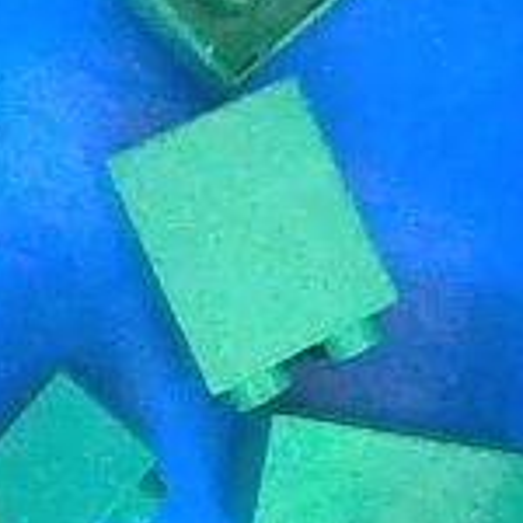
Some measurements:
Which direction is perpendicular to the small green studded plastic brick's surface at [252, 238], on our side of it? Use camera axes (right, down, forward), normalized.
(0.14, -0.05, -0.99)

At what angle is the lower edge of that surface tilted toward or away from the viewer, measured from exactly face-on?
4 degrees toward

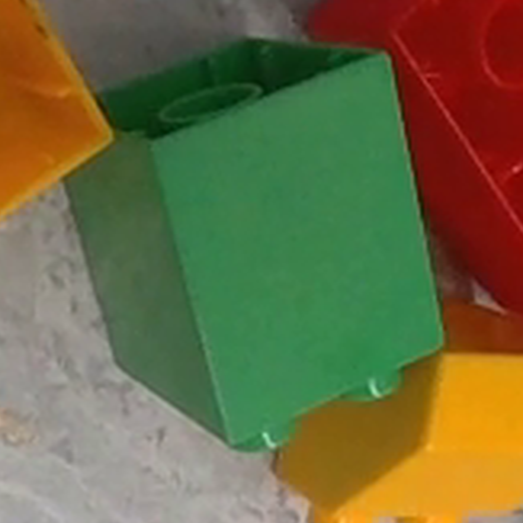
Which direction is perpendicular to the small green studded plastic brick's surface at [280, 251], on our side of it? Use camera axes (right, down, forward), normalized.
(0.49, 0.20, -0.85)

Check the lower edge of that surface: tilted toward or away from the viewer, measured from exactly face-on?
Away

